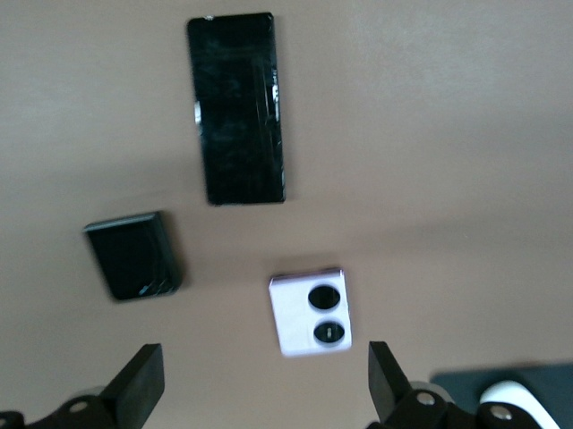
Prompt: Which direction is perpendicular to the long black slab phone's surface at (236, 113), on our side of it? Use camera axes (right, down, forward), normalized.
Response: x=-0.02, y=0.29, z=-0.96

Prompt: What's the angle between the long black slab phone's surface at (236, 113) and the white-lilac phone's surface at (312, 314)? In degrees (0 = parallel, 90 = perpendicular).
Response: 4 deg

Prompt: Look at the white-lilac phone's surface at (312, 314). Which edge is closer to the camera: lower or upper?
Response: upper

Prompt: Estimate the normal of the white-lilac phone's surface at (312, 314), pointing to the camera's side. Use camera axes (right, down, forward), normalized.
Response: x=-0.05, y=0.23, z=-0.97

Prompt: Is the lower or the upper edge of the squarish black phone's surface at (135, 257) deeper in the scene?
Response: lower

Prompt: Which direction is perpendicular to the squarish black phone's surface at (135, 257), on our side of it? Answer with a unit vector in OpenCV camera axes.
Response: x=0.00, y=0.27, z=-0.96

